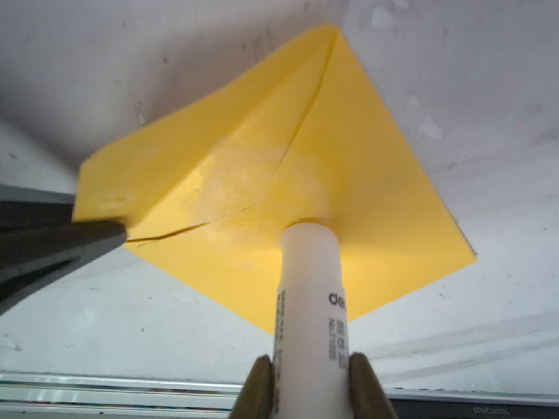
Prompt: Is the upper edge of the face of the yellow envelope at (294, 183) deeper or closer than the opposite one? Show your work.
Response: Normal (right, down, forward): x=-0.03, y=0.62, z=-0.79
Result: closer

